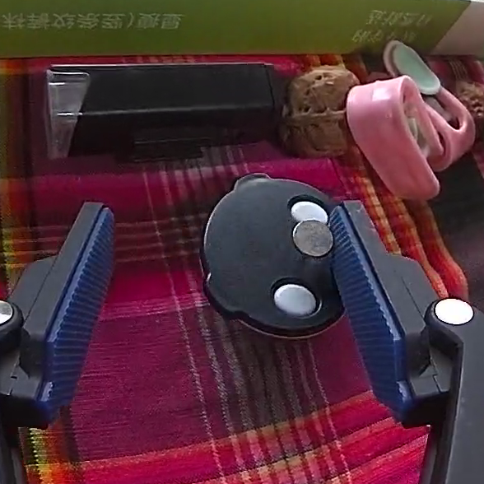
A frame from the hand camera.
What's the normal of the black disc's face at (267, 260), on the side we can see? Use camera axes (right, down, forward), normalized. [0.17, -0.44, -0.88]
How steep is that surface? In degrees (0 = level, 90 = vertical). 9°
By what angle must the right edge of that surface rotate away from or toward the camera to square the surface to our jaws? turn it toward the camera by 7°
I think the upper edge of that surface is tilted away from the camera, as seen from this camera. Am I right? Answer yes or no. yes
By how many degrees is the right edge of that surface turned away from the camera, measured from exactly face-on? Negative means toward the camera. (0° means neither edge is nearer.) 14
